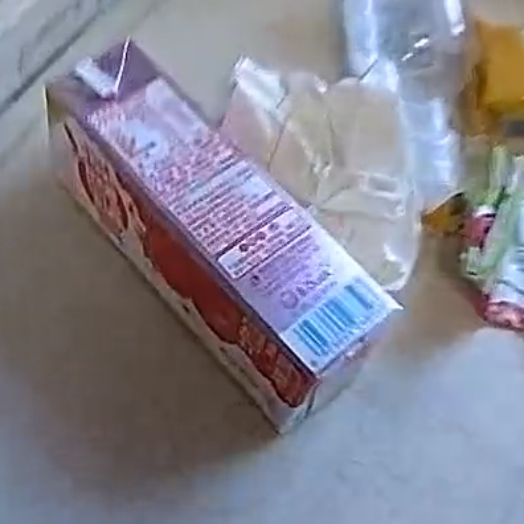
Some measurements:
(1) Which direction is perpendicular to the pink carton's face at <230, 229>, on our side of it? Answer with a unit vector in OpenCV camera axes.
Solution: x=0.14, y=-0.49, z=-0.86
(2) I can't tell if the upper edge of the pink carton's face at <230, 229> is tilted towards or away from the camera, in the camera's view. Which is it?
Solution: Away from the camera.
